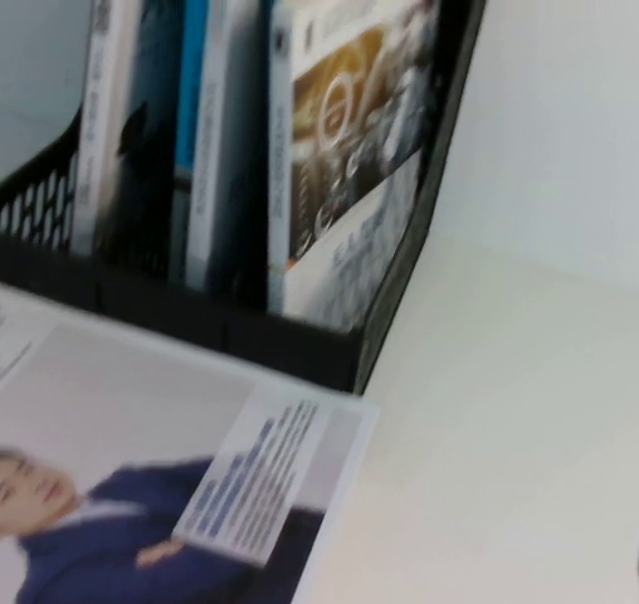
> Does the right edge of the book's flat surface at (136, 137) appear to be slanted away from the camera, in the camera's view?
Yes
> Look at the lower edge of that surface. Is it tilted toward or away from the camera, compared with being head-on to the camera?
Away from the camera
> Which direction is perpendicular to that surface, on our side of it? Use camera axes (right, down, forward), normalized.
[0.89, 0.36, -0.27]
